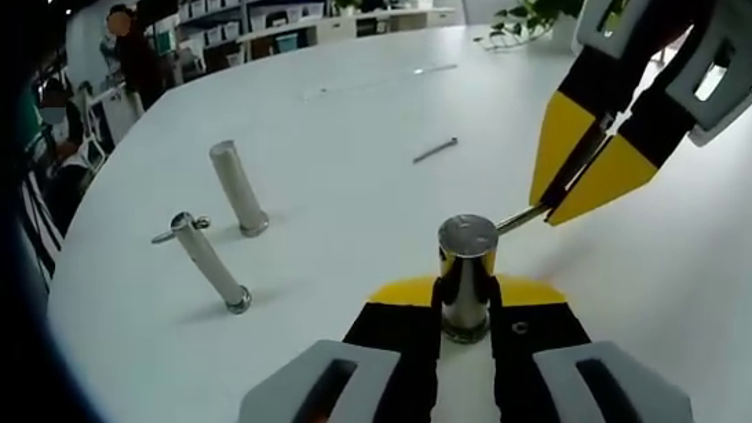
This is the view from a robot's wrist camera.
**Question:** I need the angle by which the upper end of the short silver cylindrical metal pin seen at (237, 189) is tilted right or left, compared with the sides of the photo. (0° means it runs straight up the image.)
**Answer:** left by 24 deg

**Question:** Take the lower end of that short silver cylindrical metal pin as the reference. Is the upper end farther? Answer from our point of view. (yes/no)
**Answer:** no

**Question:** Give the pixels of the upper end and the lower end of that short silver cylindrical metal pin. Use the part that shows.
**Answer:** (219, 142) and (259, 233)

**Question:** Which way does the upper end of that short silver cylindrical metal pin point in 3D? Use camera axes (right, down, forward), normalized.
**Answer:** [-0.17, -0.75, -0.64]

